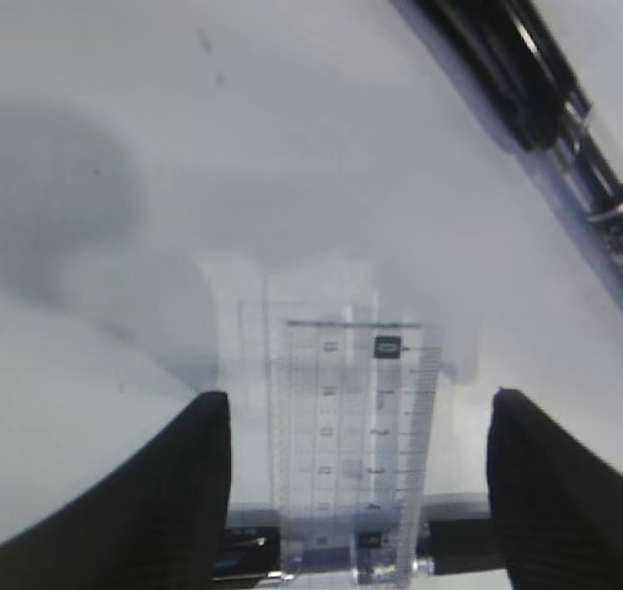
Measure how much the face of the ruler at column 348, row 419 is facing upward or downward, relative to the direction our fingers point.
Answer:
Up by 2 deg.
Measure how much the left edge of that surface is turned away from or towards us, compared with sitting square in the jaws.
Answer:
Towards by 2 deg.
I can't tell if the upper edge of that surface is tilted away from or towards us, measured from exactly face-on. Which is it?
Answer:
Towards.
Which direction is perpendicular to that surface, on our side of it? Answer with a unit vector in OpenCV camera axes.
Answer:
(-0.02, 0.36, -0.93)
